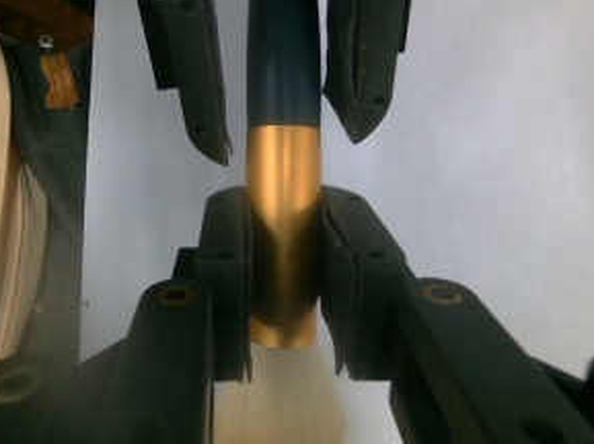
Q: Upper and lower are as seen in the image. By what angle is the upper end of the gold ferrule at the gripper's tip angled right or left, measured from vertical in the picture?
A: 0°
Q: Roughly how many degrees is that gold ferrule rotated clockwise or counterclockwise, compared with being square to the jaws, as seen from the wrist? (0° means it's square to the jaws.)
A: 1° counterclockwise
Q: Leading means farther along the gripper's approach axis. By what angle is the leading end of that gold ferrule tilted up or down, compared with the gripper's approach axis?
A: 69° up
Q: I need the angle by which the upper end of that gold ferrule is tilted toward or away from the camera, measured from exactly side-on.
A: 2° toward
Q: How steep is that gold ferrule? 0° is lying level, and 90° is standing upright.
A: 6°
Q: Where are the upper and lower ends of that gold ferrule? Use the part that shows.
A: (284, 126) and (286, 346)
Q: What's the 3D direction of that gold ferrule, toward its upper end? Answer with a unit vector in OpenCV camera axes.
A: x=-0.01, y=-1.00, z=-0.01
